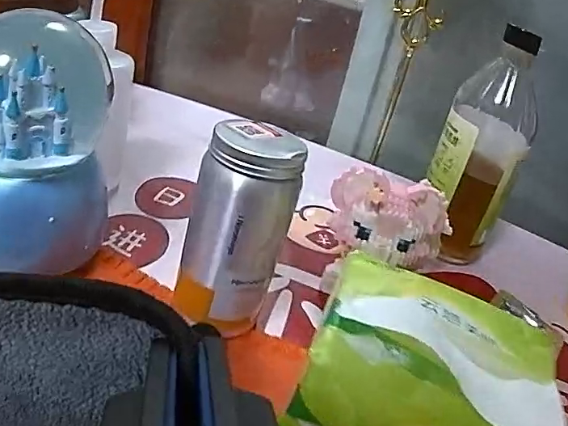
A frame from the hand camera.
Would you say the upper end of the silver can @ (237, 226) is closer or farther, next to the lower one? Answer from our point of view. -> Closer.
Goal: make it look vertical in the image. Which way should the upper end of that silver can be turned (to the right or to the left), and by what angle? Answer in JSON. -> {"turn": "left", "degrees": 15}
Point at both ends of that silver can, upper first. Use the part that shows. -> (263, 122) and (209, 328)
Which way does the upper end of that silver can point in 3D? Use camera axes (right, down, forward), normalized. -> [0.27, -0.89, -0.36]
